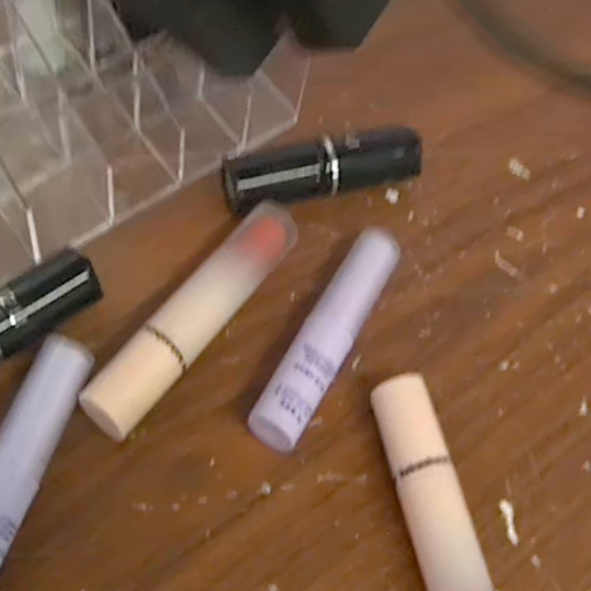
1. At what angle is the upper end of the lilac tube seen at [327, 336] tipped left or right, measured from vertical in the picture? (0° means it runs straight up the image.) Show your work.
Ends: upper [385, 232]; lower [266, 444]
Result: right by 29 deg
